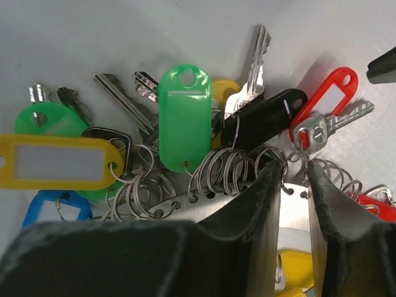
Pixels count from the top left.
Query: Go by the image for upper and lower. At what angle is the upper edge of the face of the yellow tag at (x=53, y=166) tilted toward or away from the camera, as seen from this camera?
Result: toward by 17°
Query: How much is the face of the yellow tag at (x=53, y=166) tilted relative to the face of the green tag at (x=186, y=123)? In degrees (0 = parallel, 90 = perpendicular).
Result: 4°
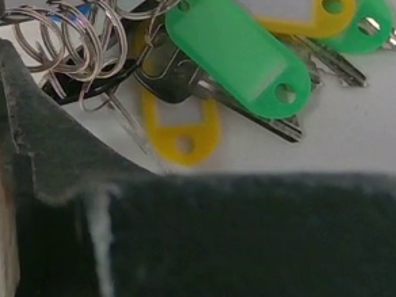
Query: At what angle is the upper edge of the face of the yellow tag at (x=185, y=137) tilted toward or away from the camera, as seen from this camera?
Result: away by 9°
